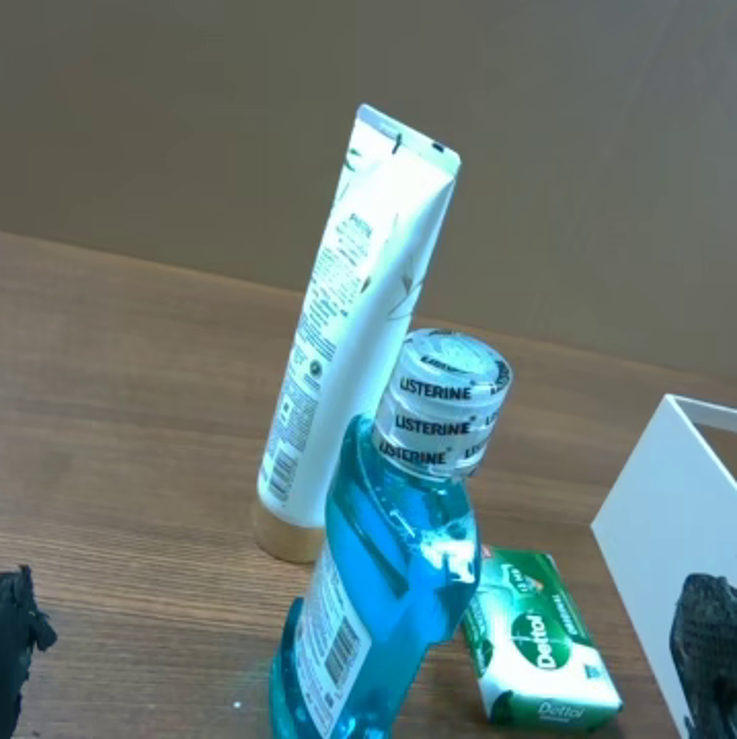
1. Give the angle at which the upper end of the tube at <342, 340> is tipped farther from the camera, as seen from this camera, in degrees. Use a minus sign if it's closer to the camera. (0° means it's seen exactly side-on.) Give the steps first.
Ends: upper <420, 124>; lower <266, 552>
Axis, lower to upper (right, down, forward): x=0.33, y=-0.85, z=-0.42
Result: -26
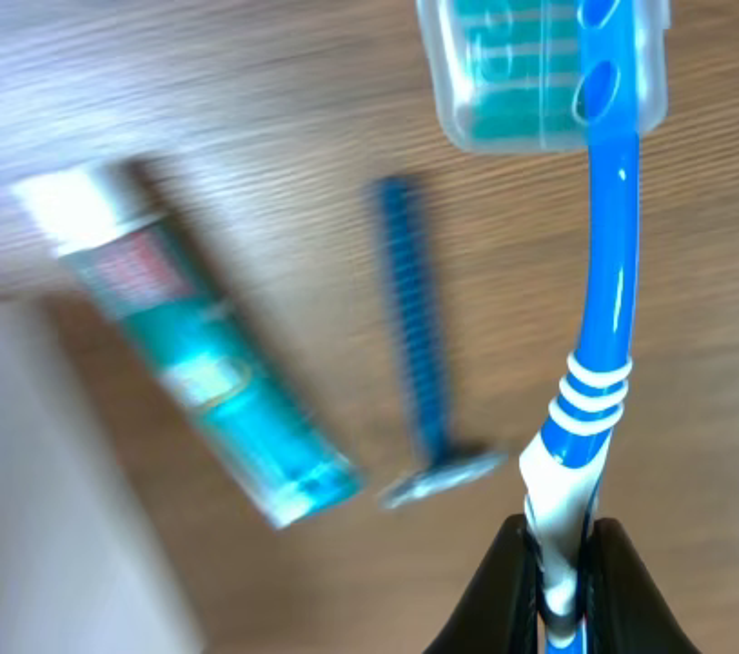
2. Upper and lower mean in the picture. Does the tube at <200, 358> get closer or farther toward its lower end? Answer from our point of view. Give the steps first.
Ends: lower <316, 521>; upper <63, 167>
Axis, upper to lower (right, down, forward): x=0.43, y=0.84, z=0.32
Result: farther
